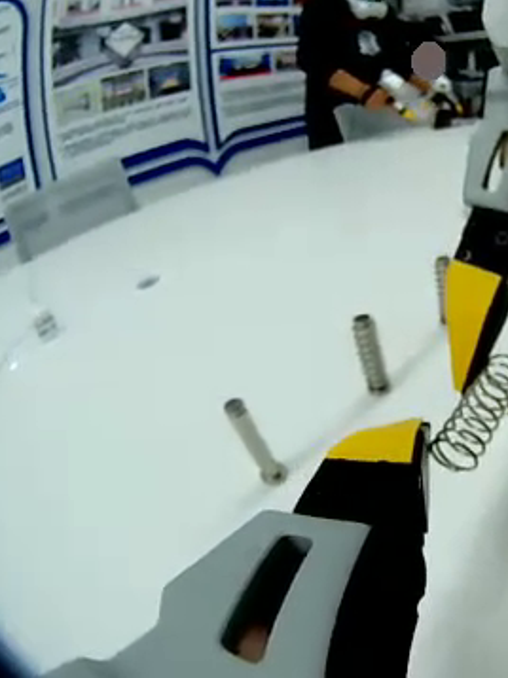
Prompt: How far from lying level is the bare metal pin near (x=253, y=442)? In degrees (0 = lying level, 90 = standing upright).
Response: 90 degrees

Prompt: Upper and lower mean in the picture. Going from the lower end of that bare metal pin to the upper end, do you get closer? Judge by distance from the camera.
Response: Yep

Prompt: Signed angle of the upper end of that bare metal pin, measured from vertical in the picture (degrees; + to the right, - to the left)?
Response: -31

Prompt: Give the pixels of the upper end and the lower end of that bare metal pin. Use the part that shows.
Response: (x=229, y=399) and (x=280, y=483)

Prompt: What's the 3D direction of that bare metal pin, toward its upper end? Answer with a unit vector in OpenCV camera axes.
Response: [-0.30, -0.81, -0.50]

